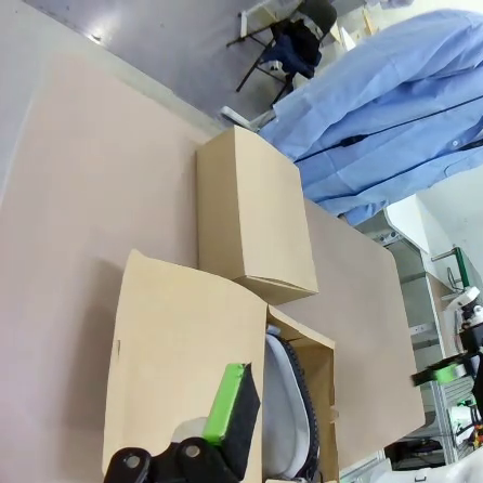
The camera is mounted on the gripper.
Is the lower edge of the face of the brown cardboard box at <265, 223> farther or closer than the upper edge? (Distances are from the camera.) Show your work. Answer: Normal (right, down, forward): (0.73, -0.32, -0.61)
Result: Closer.
